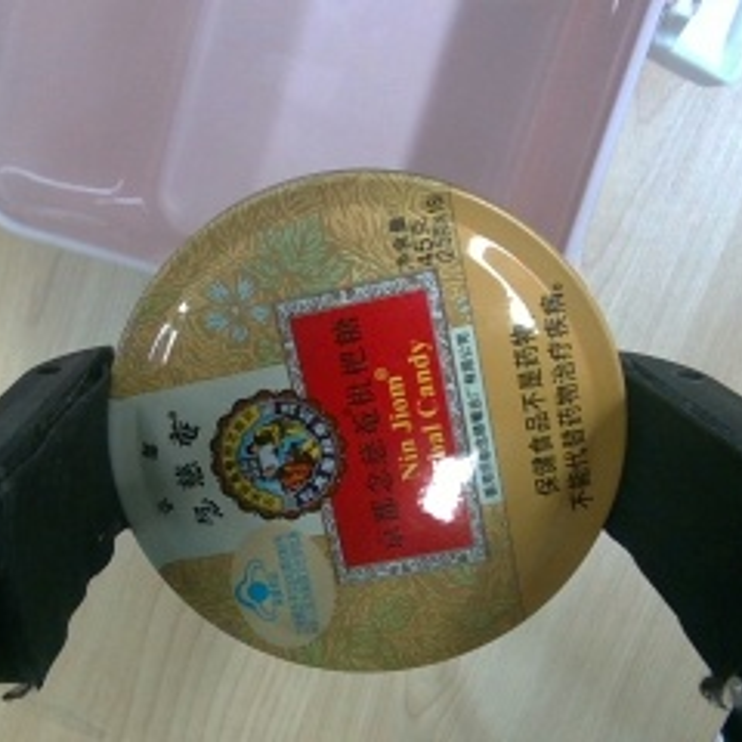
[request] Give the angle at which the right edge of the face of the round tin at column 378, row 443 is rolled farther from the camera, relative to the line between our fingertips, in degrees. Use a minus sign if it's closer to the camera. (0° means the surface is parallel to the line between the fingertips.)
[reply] -2
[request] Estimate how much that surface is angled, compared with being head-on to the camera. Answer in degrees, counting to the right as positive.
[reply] 5
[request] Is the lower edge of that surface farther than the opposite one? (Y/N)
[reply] Y
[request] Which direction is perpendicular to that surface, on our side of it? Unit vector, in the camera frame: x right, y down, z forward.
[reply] (0.07, 0.18, -0.98)
